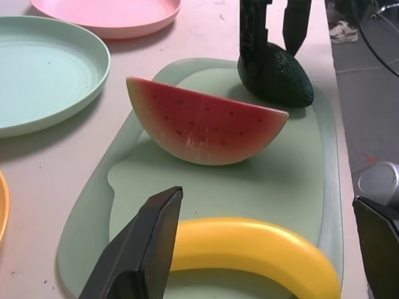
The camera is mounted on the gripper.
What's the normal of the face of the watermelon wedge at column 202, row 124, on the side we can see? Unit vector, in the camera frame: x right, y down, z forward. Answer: [-0.16, 0.42, -0.89]
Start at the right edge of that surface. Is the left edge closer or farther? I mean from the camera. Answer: farther
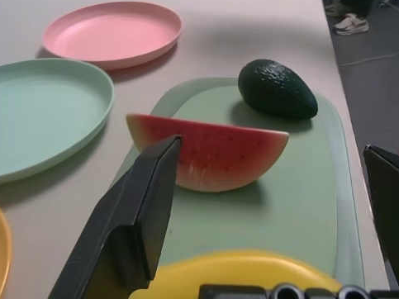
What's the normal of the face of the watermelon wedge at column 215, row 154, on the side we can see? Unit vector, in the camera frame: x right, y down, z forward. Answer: [-0.17, 0.45, -0.88]
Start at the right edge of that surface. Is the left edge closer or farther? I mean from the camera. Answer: farther
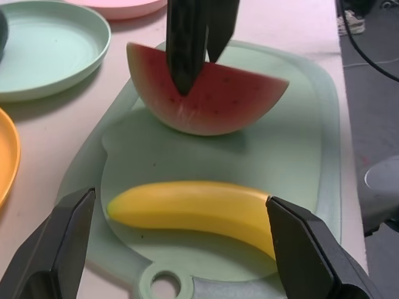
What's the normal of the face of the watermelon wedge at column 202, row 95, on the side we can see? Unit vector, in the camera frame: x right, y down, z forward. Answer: [-0.13, 0.46, -0.88]
